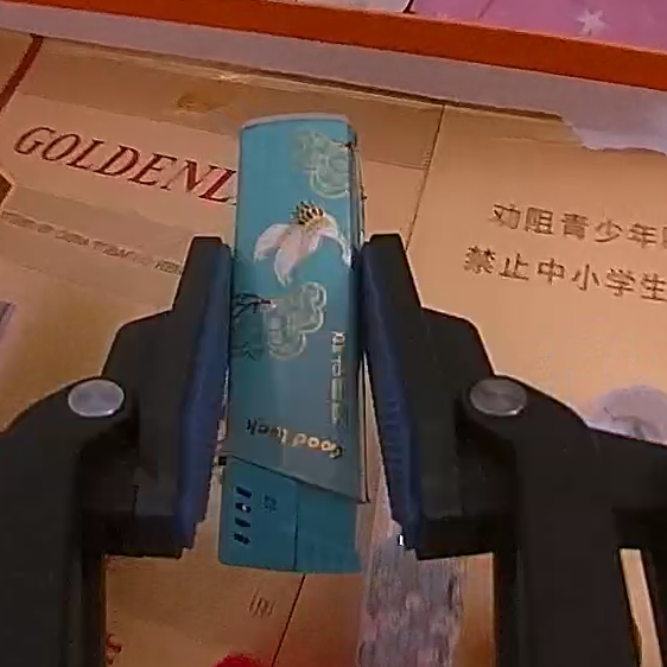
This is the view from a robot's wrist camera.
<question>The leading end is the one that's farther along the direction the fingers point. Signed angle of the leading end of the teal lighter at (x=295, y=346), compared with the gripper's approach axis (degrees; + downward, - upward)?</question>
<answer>-40</answer>
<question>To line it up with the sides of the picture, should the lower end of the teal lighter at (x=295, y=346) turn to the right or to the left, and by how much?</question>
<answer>Turn it left by 2 deg</answer>
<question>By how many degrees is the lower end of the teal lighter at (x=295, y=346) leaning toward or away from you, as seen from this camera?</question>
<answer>Toward by 14 deg</answer>
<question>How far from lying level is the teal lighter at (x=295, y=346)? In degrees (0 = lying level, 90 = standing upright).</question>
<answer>7 deg</answer>
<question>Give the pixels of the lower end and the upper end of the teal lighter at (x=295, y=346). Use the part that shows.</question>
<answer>(x=302, y=573) and (x=288, y=116)</answer>
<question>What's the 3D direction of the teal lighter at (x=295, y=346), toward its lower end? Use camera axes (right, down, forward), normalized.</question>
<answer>(0.05, 0.97, -0.24)</answer>
